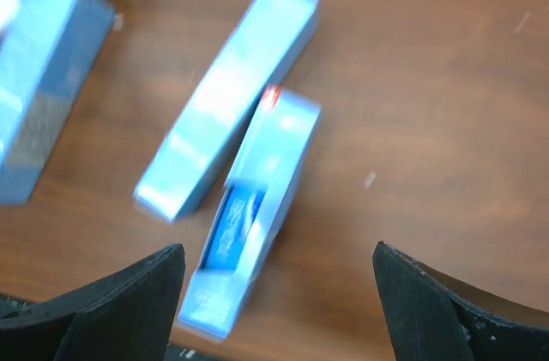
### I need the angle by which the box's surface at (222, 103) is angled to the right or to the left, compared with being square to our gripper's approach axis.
7 degrees left.

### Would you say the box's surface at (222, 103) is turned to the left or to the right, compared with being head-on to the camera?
Left.

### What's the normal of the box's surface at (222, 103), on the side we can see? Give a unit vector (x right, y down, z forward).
(-0.11, 0.02, -0.99)

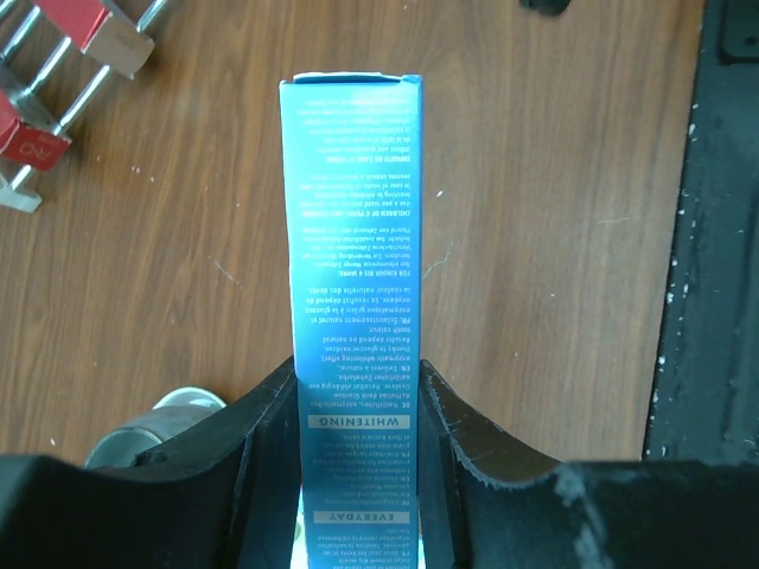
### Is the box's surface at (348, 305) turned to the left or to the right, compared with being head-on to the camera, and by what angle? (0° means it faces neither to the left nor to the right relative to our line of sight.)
6 degrees left.

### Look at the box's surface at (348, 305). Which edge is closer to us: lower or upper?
Upper.

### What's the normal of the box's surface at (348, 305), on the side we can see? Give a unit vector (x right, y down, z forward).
(-0.04, 0.22, -0.97)

